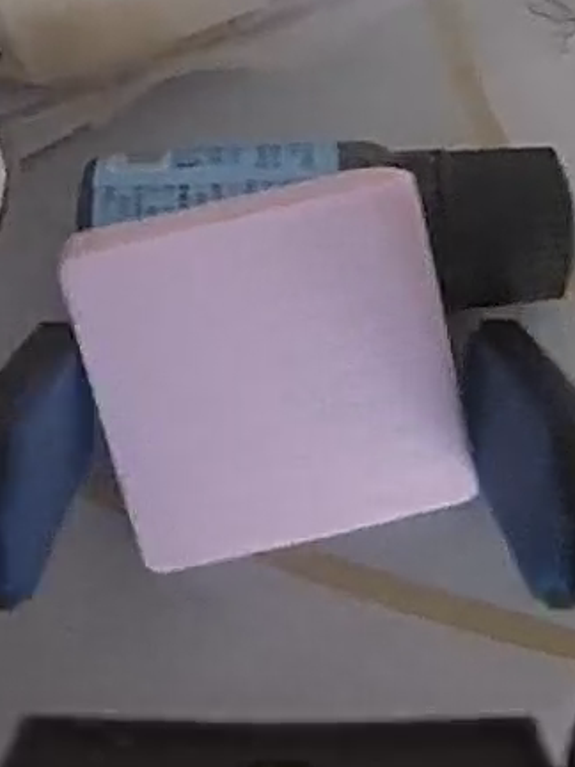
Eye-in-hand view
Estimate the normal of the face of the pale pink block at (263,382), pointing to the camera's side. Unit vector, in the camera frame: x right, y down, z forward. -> (0.06, 0.19, -0.98)
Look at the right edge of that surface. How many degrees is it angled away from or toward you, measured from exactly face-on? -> 3° away from me.
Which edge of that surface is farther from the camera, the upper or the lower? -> The lower edge.
